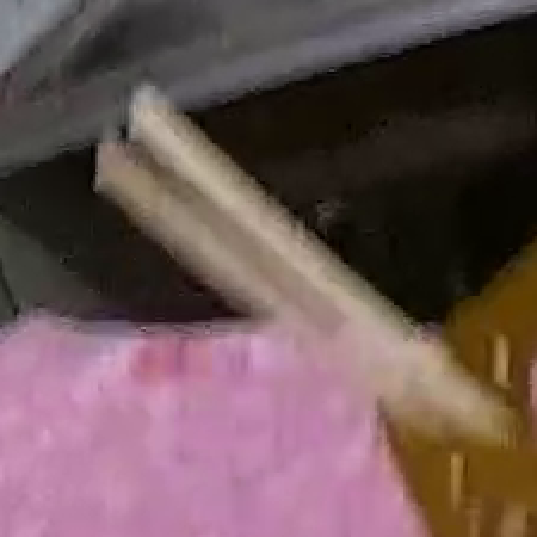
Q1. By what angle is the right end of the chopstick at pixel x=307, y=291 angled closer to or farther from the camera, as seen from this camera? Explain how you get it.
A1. Ends: right x=512, y=444; left x=111, y=129
Axis, left to right (right, down, forward): (0.80, 0.57, 0.19)
Result: farther by 13 deg

